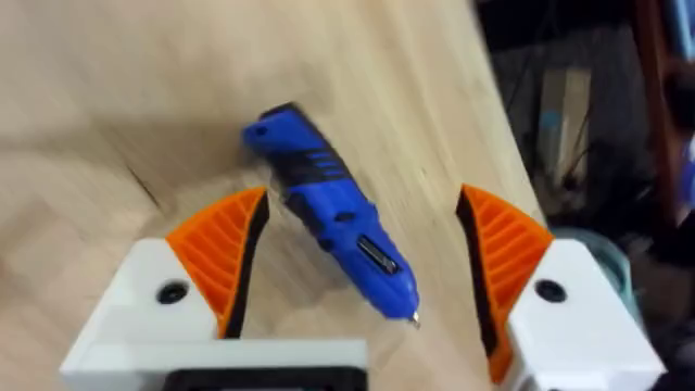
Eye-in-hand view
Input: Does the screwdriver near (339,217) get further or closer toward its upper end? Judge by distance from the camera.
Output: Closer
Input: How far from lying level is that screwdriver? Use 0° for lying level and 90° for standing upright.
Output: 10°
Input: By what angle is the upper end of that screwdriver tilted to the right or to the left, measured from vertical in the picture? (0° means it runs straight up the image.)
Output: 36° to the left
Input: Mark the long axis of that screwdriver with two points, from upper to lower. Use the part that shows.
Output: (263,112) and (417,324)
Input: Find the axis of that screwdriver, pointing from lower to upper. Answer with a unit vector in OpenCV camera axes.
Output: [-0.56, -0.79, -0.26]
